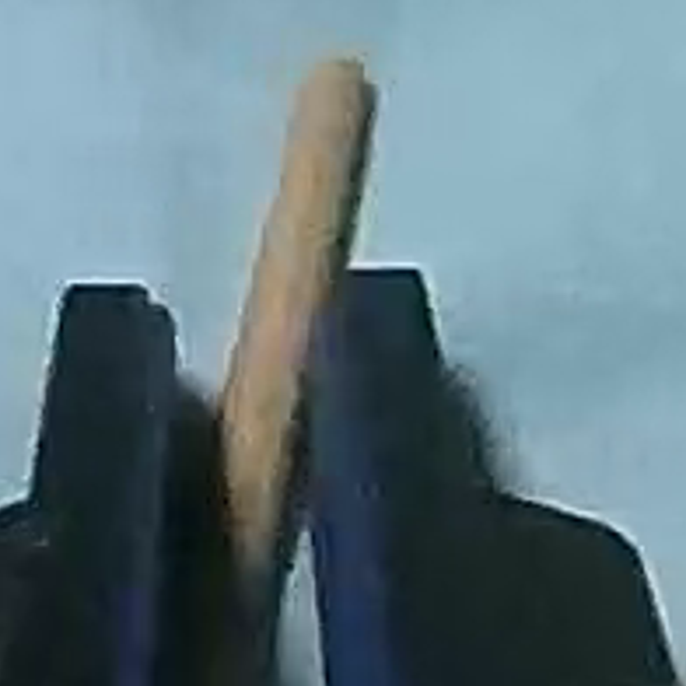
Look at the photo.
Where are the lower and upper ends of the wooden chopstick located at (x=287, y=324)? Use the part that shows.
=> (x=232, y=595) and (x=341, y=51)
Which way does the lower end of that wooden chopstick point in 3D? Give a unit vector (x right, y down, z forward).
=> x=-0.17, y=0.91, z=-0.37
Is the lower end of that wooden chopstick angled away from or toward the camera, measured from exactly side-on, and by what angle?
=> Toward by 22°.
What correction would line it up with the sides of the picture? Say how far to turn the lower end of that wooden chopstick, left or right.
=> Turn it right by 11°.
